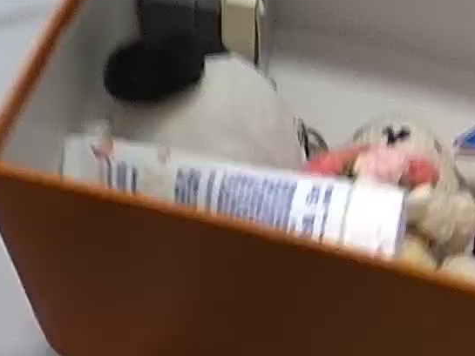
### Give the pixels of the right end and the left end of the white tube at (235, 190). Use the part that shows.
(403, 232) and (63, 153)

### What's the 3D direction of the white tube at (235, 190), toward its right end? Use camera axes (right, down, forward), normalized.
(0.89, 0.18, -0.42)

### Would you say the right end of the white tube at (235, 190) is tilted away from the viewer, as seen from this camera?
No.

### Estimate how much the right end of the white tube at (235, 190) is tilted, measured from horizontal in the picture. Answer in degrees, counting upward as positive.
-13

